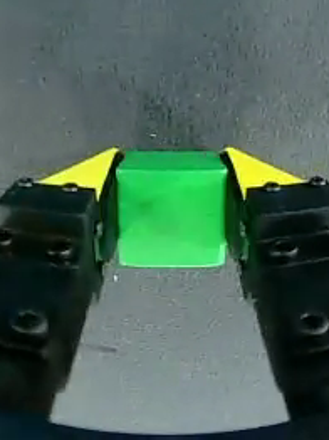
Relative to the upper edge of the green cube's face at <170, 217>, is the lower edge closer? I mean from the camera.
No
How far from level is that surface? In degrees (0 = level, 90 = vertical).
3°
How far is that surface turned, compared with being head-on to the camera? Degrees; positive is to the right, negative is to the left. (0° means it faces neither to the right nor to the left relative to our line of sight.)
0
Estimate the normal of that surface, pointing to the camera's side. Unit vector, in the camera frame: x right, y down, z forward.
(-0.02, 0.41, -0.91)
